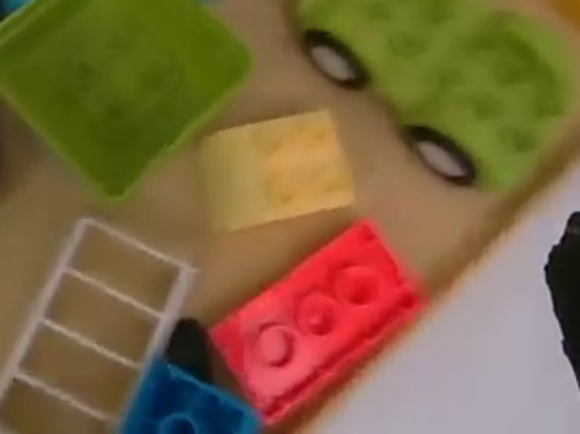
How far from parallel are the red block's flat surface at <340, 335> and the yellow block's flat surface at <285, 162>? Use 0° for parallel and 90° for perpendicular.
3 degrees
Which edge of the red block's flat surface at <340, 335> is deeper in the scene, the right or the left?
the right edge
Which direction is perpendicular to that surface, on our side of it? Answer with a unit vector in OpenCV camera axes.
x=0.20, y=-0.03, z=-0.98
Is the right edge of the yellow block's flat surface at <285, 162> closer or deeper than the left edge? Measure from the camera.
deeper
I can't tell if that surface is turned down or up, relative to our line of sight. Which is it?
up
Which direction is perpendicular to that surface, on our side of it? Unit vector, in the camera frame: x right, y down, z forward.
x=0.22, y=-0.08, z=-0.97
